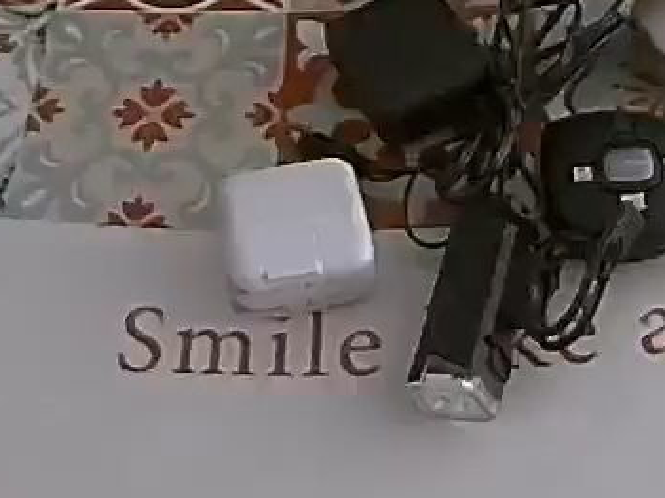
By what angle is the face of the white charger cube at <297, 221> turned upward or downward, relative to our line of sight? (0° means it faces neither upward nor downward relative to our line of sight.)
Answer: Upward by 29°.
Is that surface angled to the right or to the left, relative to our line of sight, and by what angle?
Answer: To the left by 4°.
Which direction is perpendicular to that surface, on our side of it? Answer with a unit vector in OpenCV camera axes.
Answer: [-0.04, -0.47, -0.88]
